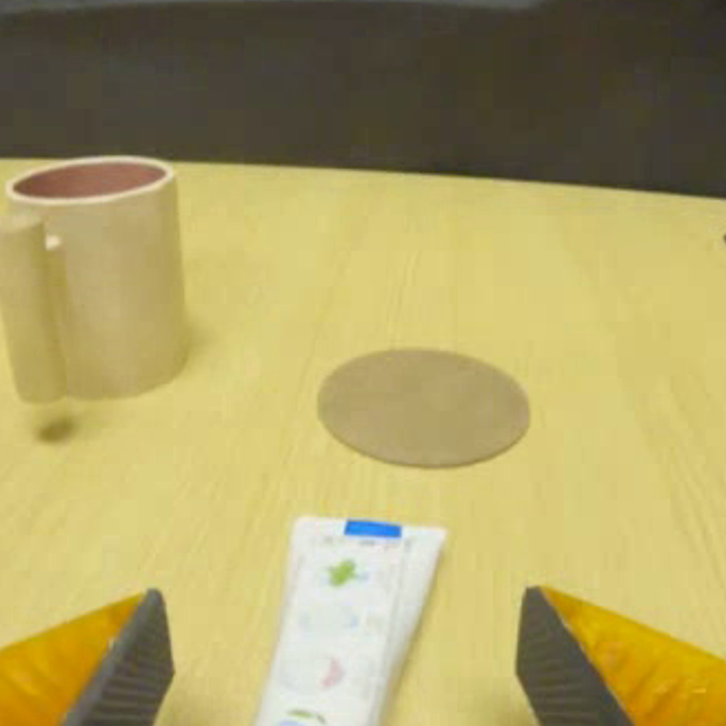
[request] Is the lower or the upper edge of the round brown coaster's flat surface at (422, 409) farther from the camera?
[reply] the upper edge
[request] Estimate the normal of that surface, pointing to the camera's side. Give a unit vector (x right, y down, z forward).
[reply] (0.01, -0.84, -0.54)
